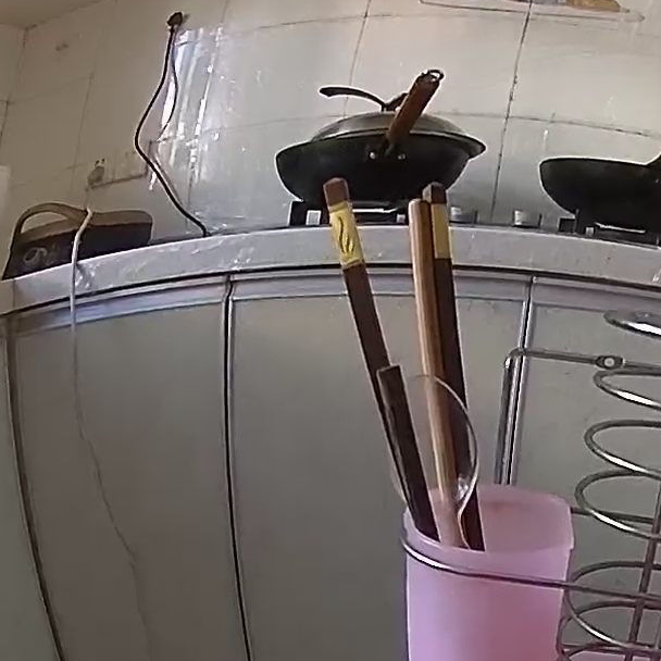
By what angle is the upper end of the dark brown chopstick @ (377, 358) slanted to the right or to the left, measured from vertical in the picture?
15 deg to the left
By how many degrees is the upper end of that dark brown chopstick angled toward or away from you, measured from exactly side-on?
5 deg away from me
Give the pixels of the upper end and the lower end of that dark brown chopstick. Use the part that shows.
(332, 179) and (431, 539)
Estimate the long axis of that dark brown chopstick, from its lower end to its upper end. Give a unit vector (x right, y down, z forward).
x=-0.29, y=-0.95, z=0.15
